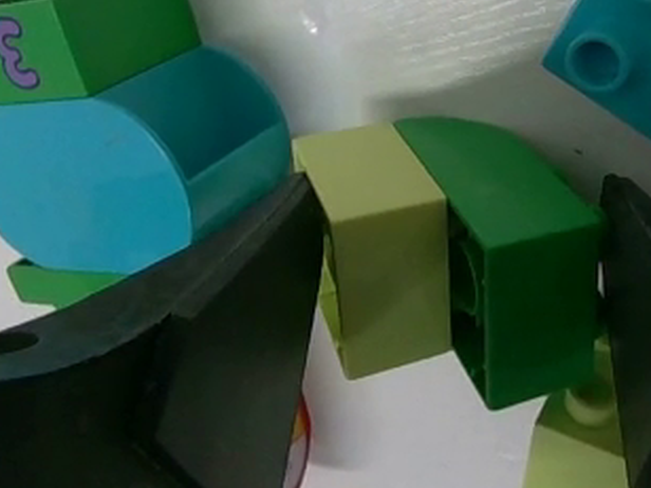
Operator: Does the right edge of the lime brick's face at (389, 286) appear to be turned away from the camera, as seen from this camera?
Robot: yes
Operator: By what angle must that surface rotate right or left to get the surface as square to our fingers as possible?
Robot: turn it 24 degrees left
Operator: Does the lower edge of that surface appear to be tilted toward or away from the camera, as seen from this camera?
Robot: away
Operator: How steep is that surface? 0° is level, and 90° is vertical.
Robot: 43 degrees
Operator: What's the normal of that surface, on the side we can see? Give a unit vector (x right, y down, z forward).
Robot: (0.18, 0.49, -0.85)
